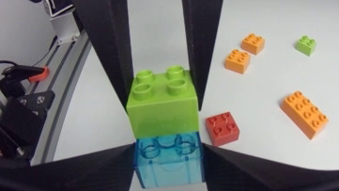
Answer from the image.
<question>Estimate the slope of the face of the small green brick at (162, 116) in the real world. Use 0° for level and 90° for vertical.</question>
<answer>71°</answer>
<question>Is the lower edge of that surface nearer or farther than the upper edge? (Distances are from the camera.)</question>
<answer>Farther</answer>
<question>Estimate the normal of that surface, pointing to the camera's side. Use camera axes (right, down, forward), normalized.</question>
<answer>[0.01, 0.45, -0.89]</answer>
